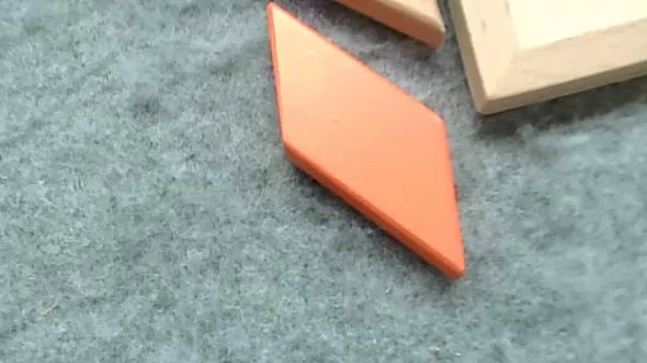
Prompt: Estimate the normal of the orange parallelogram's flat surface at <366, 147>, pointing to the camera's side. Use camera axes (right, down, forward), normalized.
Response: (0.02, -0.29, -0.96)

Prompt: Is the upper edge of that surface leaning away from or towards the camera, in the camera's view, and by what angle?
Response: Away by 20°.

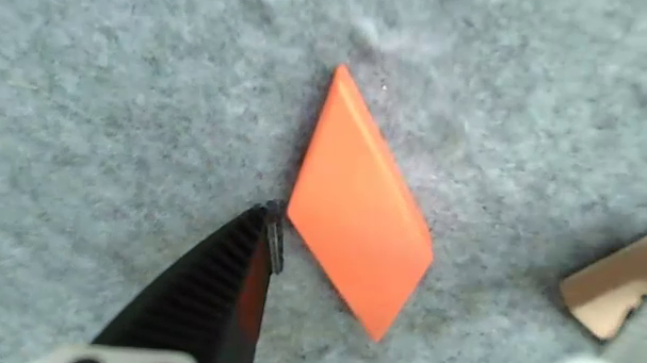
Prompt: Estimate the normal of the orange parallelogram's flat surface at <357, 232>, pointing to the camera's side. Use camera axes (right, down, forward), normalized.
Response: (-0.04, 0.54, -0.84)

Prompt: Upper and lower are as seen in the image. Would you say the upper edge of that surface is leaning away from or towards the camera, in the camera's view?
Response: Towards.

